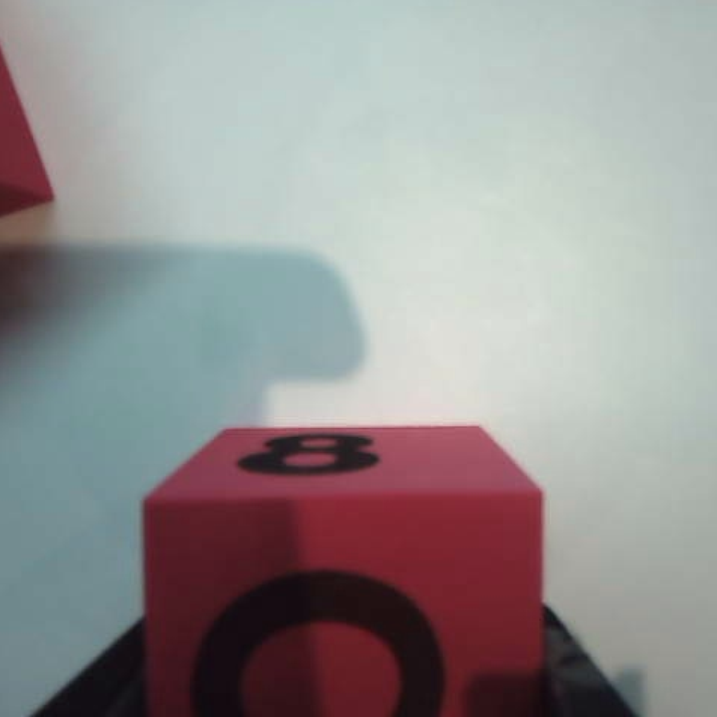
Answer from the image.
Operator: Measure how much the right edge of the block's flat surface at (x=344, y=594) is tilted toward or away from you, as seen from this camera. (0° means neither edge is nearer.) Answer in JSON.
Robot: {"direction": "toward", "degrees": 2}
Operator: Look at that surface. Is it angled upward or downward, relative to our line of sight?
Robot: Down.
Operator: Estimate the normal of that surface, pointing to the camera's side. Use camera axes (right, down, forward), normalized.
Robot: x=-0.01, y=0.10, z=-1.00
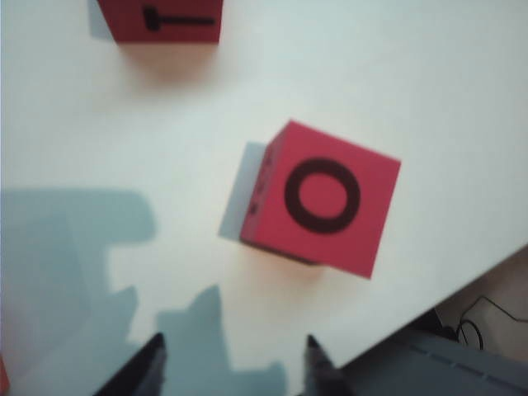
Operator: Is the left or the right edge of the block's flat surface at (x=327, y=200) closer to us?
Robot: The left edge.
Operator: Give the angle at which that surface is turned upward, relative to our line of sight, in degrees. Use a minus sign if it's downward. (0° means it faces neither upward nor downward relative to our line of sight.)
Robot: 3
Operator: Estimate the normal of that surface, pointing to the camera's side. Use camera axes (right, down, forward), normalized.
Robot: x=0.16, y=-0.06, z=-0.98
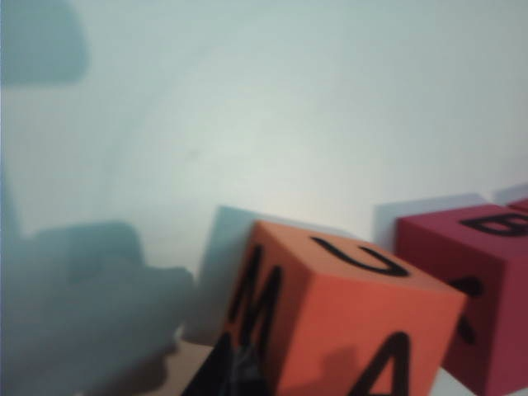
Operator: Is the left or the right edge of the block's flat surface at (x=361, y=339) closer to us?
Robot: The left edge.
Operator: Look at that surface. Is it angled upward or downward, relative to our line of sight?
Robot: Down.
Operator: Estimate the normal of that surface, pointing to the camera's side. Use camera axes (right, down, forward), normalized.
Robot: x=0.32, y=0.16, z=-0.93
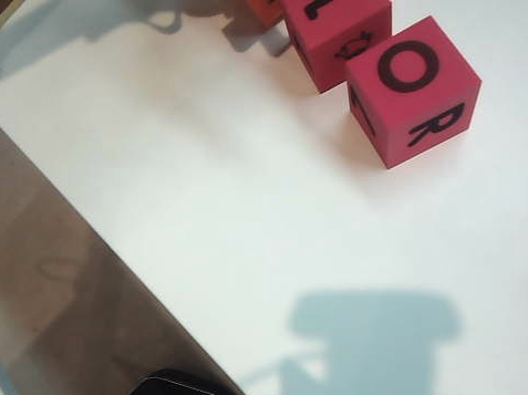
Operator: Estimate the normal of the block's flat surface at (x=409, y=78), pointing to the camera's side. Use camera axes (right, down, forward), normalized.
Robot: x=-0.21, y=-0.36, z=-0.91
